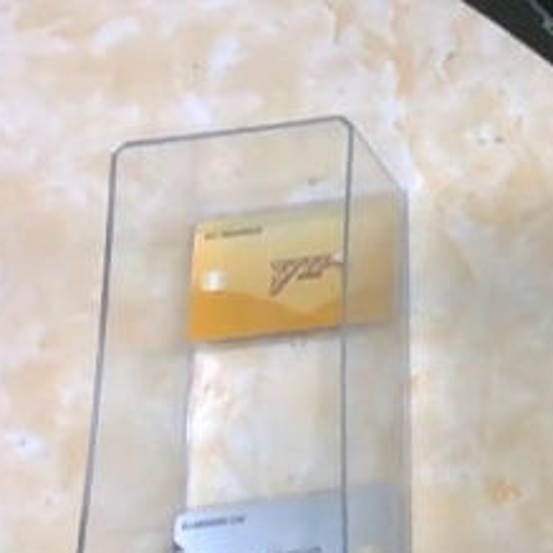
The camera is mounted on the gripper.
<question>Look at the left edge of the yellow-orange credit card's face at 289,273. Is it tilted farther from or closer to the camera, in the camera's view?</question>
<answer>Farther from the camera</answer>
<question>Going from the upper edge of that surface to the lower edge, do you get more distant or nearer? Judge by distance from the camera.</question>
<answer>Nearer</answer>
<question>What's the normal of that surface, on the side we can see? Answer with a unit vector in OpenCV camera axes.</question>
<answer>[-0.42, -0.38, -0.82]</answer>
